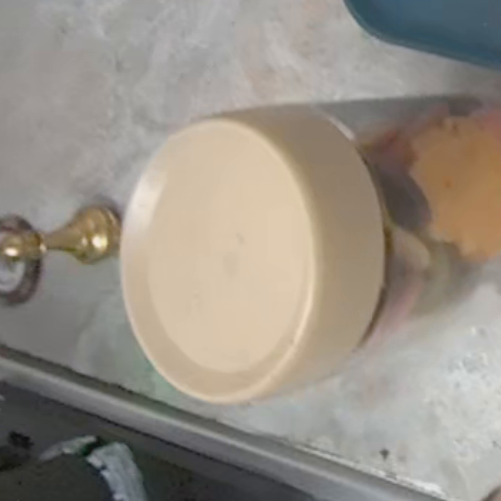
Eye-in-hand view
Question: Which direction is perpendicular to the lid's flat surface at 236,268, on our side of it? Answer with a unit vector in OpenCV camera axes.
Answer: x=-0.78, y=0.14, z=-0.61

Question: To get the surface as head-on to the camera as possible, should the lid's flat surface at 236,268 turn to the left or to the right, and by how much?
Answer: Turn it right by 53°

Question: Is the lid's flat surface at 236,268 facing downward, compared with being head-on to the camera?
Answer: Yes

